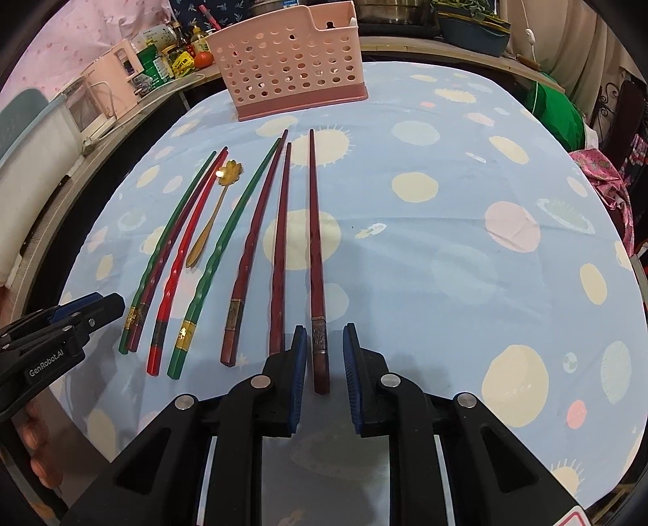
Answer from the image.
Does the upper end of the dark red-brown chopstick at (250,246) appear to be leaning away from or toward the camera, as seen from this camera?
Away.
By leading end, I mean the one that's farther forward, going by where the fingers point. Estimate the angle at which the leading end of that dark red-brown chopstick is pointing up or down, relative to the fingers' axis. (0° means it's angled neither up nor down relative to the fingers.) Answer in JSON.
{"direction": "up", "degrees": 46}
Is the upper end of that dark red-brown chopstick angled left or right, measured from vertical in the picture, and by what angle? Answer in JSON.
{"direction": "right", "degrees": 14}
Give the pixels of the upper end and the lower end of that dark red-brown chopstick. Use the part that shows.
(286,129) and (226,366)
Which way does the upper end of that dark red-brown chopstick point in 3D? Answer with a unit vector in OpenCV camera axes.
x=0.05, y=-0.85, z=0.52
